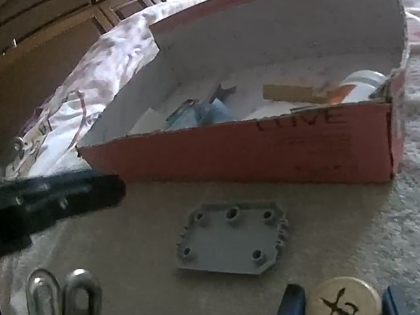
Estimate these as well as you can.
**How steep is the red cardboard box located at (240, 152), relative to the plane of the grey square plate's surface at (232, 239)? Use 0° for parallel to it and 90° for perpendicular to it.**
0 degrees.

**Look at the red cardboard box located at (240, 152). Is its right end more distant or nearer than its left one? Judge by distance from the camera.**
Nearer.

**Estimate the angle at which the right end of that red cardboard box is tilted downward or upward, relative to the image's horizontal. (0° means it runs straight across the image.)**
Up by 3 degrees.

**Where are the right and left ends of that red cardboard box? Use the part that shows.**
(401, 150) and (82, 167)

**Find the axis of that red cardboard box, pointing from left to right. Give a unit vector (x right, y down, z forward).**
x=0.78, y=-0.03, z=-0.63

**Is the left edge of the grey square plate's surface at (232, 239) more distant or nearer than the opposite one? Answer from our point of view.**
More distant.

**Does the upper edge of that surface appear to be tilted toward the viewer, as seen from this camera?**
No.

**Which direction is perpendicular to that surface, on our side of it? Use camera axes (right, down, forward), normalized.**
x=-0.48, y=-0.67, z=-0.56

